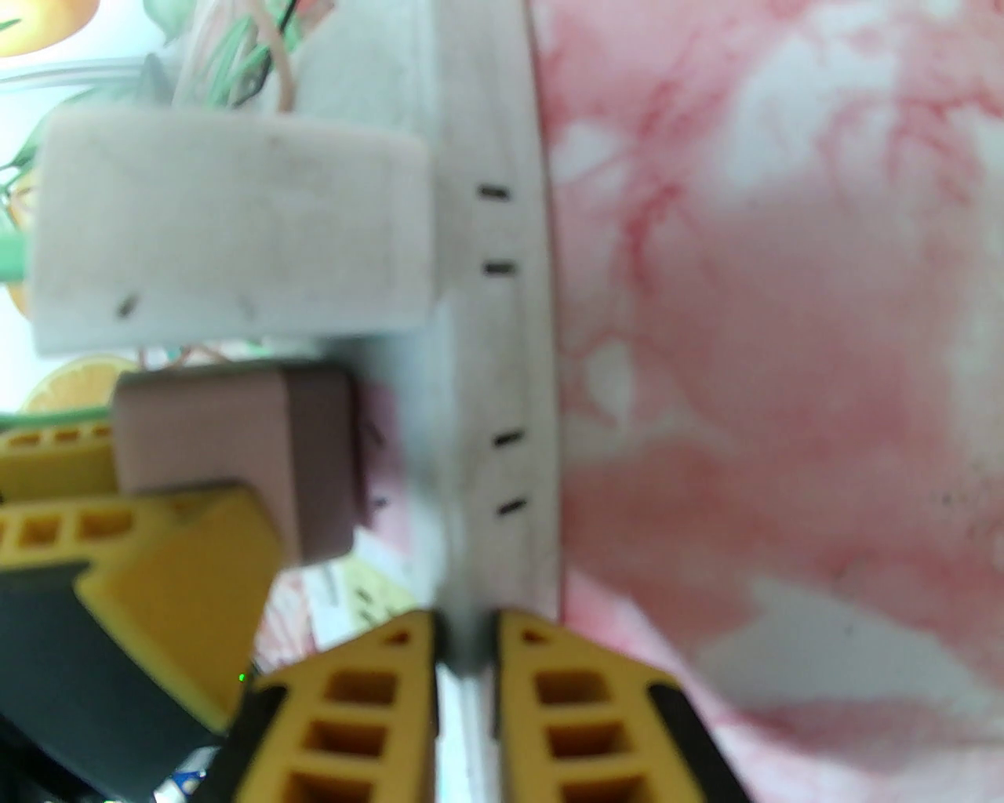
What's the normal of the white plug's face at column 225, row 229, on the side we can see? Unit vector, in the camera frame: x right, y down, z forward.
x=0.64, y=0.09, z=-0.76
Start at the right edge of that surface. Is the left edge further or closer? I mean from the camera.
closer
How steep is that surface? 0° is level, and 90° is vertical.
85 degrees
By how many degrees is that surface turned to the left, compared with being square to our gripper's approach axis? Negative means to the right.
-39
